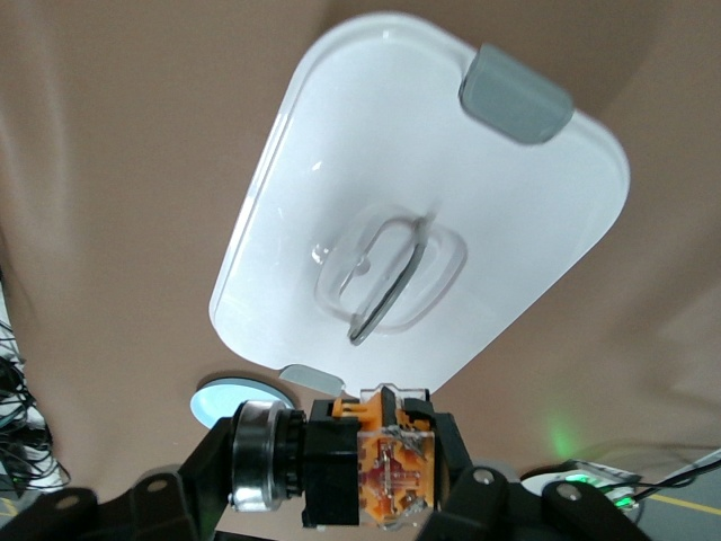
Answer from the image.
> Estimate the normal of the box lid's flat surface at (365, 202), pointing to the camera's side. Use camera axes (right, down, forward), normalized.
[-0.08, 0.65, -0.76]
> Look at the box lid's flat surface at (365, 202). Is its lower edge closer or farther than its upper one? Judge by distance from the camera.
farther
